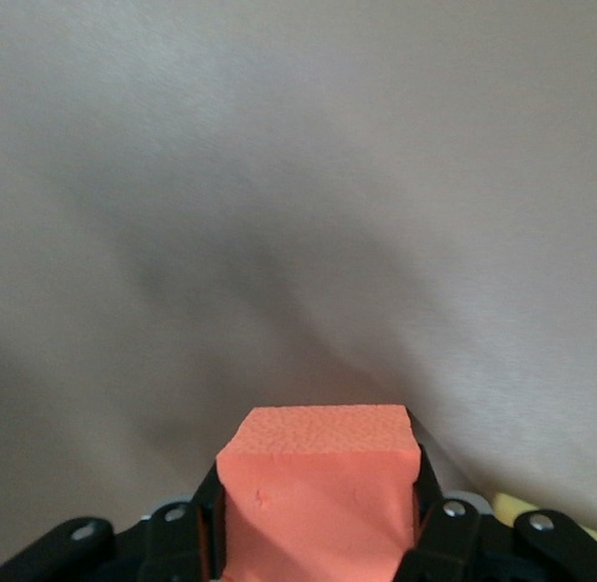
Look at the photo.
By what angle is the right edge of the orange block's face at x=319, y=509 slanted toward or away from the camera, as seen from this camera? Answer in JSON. {"direction": "toward", "degrees": 4}
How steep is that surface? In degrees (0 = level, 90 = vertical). 3°
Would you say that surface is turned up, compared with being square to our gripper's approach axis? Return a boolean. true
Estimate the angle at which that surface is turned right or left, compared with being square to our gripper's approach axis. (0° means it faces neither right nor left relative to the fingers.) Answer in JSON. {"direction": "none", "degrees": 0}
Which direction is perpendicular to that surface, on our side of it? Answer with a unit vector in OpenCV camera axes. (-0.11, -0.03, -0.99)
